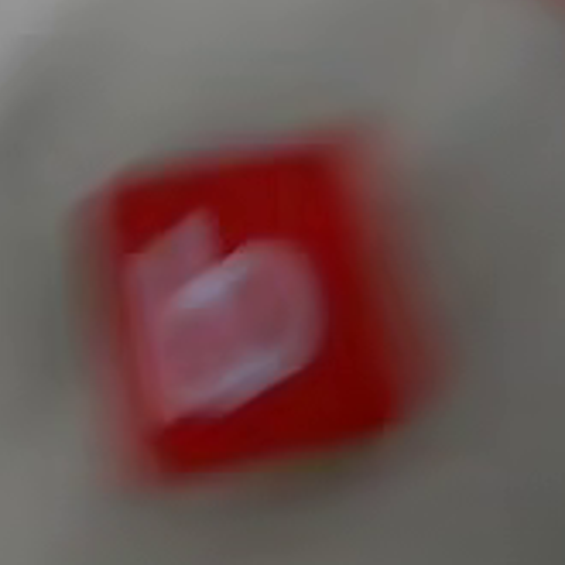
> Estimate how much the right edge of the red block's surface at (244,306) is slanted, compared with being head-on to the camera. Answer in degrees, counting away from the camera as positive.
0
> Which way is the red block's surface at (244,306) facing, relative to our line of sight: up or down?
up
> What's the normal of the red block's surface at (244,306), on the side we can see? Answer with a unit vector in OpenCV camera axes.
[0.02, -0.29, -0.96]
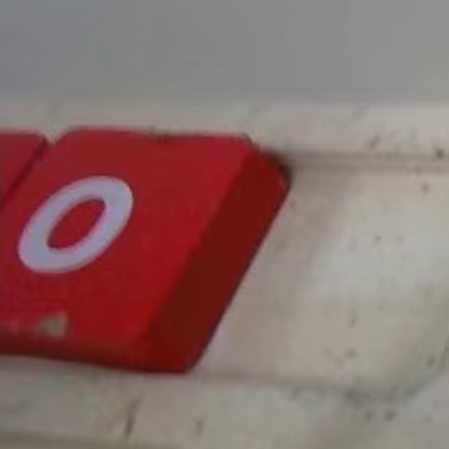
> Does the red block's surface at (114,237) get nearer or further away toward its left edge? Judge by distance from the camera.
further away
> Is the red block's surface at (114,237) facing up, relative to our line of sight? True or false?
true
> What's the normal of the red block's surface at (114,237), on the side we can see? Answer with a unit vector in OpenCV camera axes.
[-0.53, -0.55, -0.65]
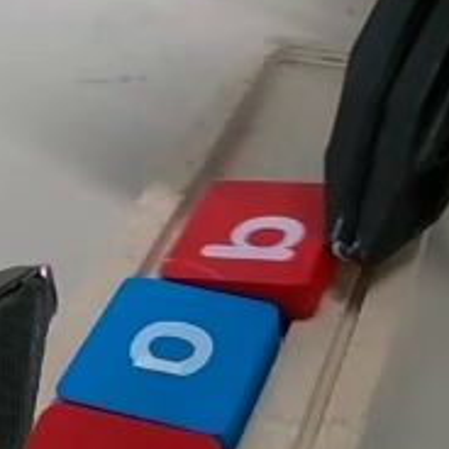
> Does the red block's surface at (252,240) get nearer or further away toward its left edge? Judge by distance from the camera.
further away
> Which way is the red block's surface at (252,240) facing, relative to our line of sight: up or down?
up
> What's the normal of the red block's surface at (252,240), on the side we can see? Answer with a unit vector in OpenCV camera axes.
[-0.15, -0.77, -0.61]
